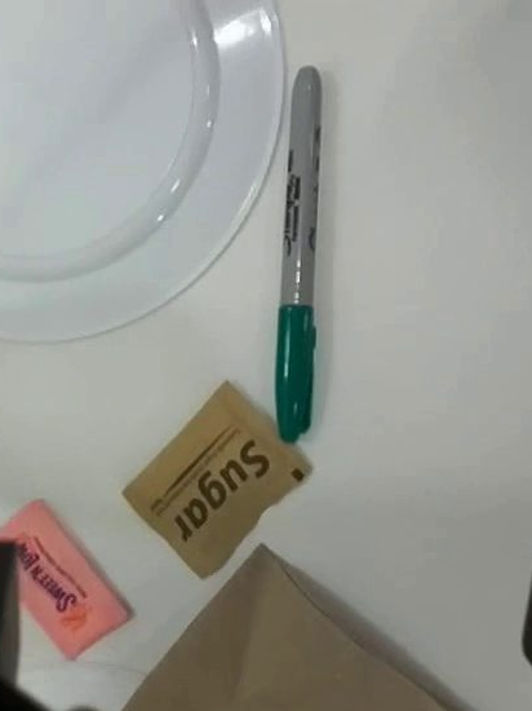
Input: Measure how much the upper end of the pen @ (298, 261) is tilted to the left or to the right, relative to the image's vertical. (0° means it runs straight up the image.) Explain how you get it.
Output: Ends: upper (308, 66); lower (289, 441)
Result: 3 degrees right
